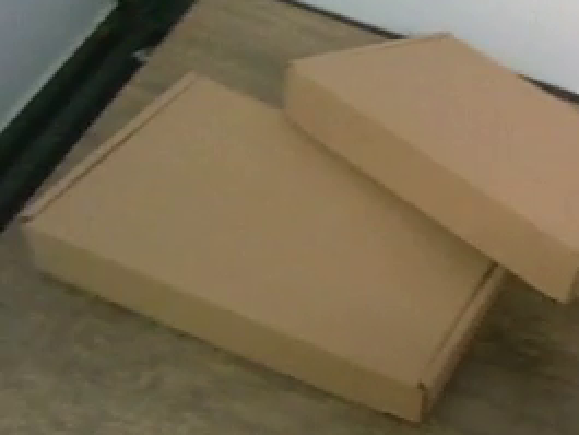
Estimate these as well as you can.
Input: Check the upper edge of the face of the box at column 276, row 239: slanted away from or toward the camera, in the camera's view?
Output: away
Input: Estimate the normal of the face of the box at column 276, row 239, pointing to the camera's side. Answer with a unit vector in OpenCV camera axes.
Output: x=-0.04, y=-0.67, z=-0.74
